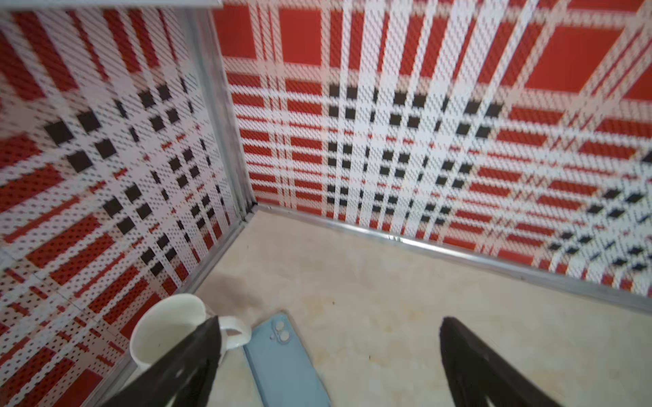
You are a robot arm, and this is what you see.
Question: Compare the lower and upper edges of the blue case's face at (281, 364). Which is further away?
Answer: upper

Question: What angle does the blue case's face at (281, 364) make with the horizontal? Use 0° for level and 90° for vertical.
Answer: 1°

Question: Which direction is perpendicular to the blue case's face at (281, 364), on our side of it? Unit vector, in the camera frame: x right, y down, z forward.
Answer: [0.00, -0.75, -0.66]

